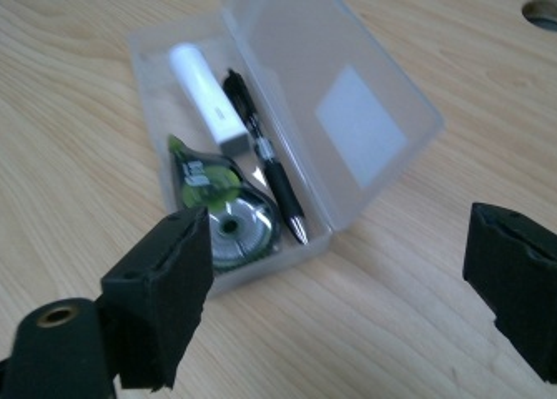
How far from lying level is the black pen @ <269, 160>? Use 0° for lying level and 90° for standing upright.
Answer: 1°
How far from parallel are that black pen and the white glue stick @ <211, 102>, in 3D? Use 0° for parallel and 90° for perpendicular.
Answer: 10°
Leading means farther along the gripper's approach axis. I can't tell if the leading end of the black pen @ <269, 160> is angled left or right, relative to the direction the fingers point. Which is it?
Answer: Left
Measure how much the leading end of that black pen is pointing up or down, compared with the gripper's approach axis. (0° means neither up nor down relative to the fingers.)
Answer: Up by 38°
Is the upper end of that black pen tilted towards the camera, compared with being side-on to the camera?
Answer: No
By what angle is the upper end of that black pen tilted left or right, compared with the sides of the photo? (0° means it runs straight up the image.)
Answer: Left by 24°
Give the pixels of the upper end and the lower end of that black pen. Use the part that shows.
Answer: <229, 70> and <306, 243>
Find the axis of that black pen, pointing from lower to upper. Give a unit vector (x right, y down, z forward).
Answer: [-0.33, -0.77, 0.55]
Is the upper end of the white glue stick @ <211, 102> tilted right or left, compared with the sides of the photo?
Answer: Left
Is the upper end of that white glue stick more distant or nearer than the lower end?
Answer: More distant
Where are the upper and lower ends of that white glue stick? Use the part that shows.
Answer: <175, 46> and <242, 152>
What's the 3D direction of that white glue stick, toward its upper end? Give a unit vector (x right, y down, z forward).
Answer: [-0.48, -0.74, 0.47]
